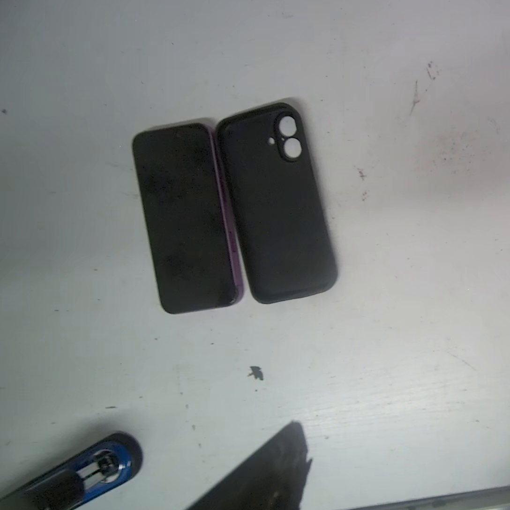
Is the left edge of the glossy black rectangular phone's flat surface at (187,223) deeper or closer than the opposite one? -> deeper
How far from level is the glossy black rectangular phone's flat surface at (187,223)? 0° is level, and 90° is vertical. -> 1°
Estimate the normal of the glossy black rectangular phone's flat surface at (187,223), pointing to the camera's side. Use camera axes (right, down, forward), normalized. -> [-0.56, 0.04, -0.83]
